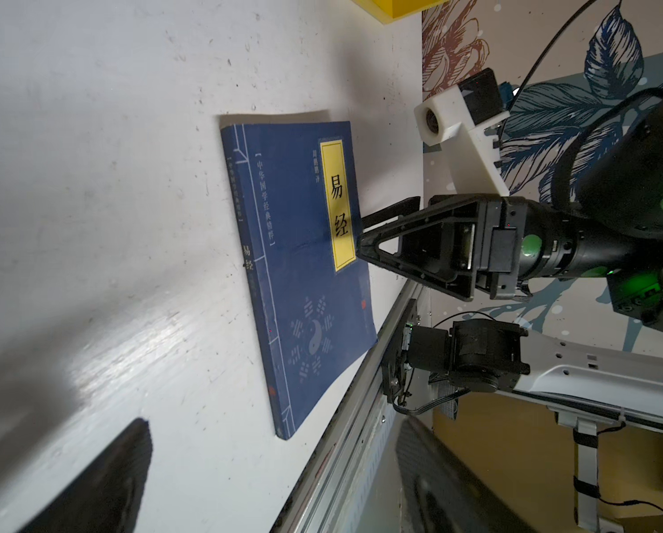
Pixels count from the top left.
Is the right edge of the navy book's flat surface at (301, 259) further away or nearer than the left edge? Further away.
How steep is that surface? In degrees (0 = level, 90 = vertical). 6°.
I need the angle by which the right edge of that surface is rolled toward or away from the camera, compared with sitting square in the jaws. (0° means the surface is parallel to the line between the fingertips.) 49° away from the camera.
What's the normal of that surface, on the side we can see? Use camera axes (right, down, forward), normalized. x=0.87, y=0.06, z=-0.49
